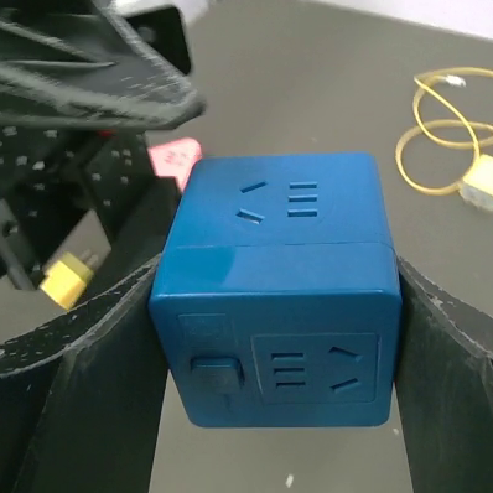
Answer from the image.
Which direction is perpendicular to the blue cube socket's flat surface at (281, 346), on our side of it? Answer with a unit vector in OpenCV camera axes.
x=-0.10, y=0.59, z=-0.80
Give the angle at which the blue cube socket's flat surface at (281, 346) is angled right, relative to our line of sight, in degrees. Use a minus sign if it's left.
-3
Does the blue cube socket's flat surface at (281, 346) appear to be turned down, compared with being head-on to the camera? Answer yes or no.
Yes.
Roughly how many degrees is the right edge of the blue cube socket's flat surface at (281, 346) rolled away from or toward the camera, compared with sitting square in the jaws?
Toward the camera by 2°.
